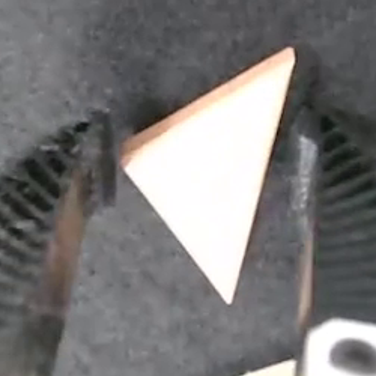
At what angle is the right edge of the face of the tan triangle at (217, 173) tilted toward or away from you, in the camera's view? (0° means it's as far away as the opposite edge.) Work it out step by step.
Normal (right, down, forward): [-0.09, 0.53, -0.84]
Result: 3 degrees toward

